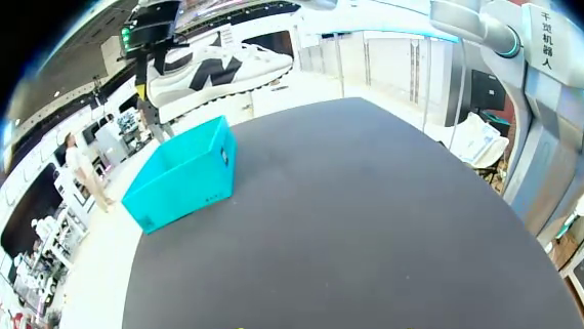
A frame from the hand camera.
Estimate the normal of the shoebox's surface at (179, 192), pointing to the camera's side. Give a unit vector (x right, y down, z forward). (0.20, 0.48, -0.85)
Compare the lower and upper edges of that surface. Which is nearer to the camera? The upper edge
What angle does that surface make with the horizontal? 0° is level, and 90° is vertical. 88°
